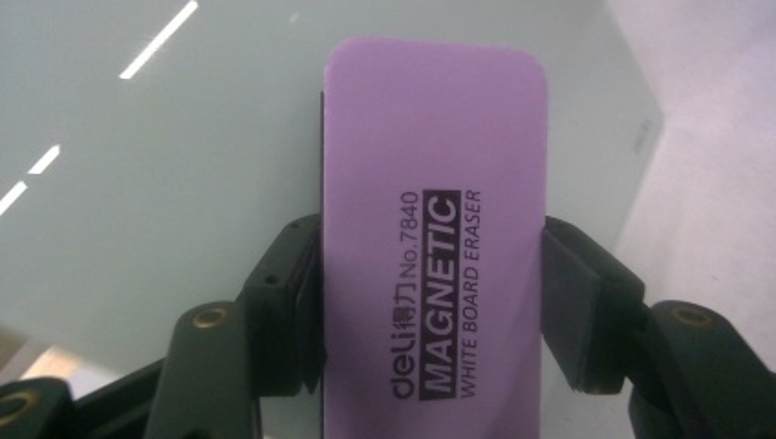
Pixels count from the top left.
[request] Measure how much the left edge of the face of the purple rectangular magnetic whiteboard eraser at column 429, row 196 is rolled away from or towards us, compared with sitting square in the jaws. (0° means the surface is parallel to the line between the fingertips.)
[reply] towards by 6 degrees
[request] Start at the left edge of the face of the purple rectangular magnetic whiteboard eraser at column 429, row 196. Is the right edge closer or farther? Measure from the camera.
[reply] farther
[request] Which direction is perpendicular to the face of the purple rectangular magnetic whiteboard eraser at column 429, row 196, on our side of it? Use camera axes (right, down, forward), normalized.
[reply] (0.11, 0.03, -0.99)
